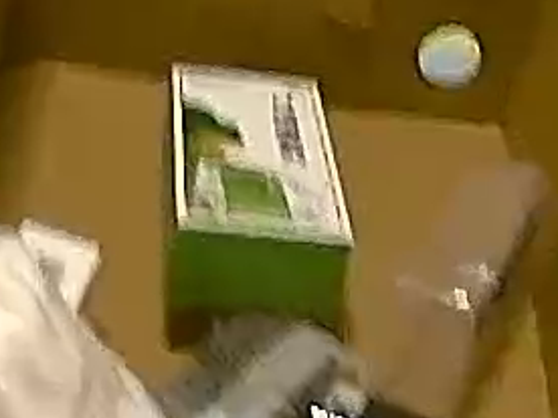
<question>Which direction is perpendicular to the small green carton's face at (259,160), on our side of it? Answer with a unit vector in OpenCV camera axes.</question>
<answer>x=0.17, y=-0.84, z=-0.51</answer>
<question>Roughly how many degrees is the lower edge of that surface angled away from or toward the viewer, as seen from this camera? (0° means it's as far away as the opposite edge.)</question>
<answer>60° toward the viewer</answer>
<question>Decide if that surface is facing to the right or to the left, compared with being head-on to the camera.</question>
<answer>to the right</answer>
